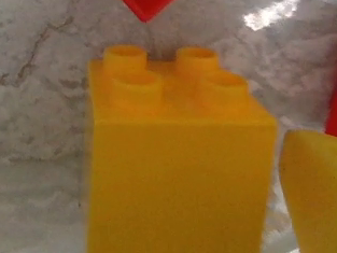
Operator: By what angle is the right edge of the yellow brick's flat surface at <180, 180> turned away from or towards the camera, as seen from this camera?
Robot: 16° away
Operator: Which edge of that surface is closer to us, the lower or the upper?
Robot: upper
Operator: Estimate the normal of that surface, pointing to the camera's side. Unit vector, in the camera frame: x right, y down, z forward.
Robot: x=0.21, y=0.47, z=-0.86
